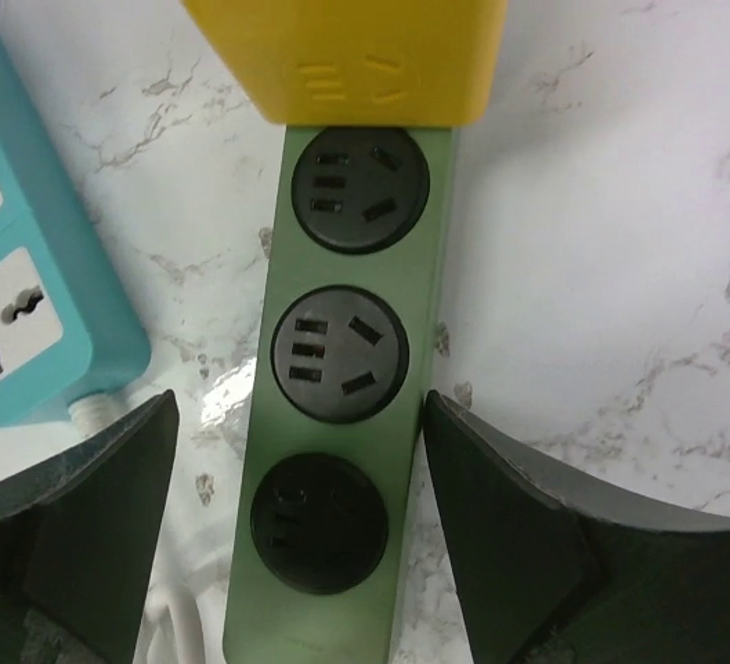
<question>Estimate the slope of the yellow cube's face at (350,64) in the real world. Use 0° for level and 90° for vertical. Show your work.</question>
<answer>Normal (right, down, forward): (-0.09, 0.99, -0.07)
Up: (-0.16, -0.05, -0.99)
Result: 88°</answer>
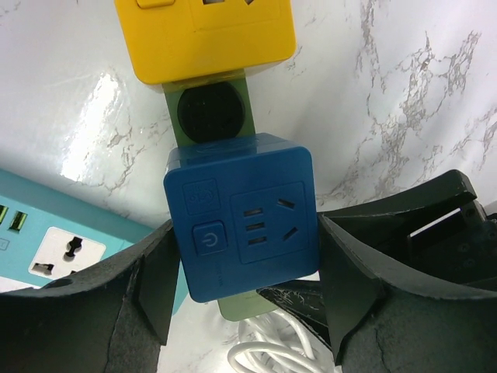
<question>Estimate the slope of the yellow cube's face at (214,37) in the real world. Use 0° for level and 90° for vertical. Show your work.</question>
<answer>Normal (right, down, forward): (0.09, 0.34, -0.94)
Up: (0.27, 0.31, -0.91)
Result: 11°</answer>
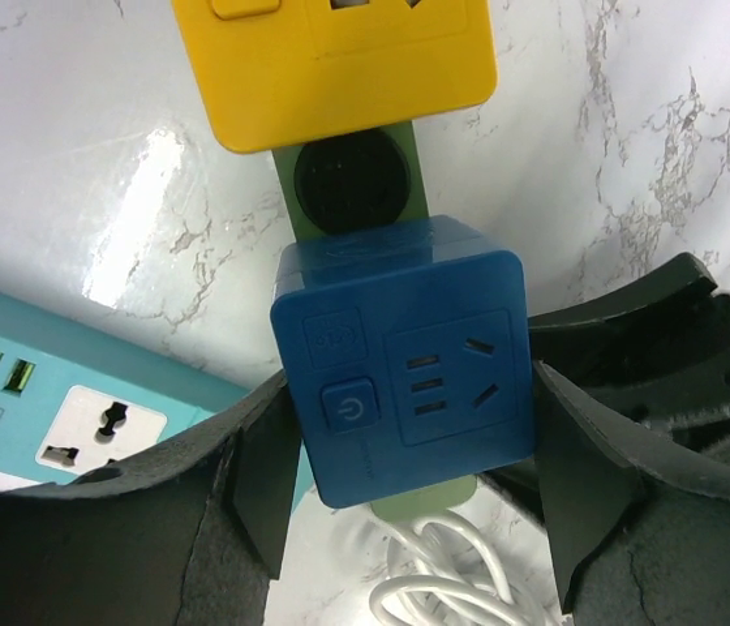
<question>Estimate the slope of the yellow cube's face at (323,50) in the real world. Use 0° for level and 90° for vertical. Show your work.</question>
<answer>Normal (right, down, forward): (0.10, 0.43, -0.90)
Up: (0.20, 0.30, -0.93)
Result: 10°</answer>
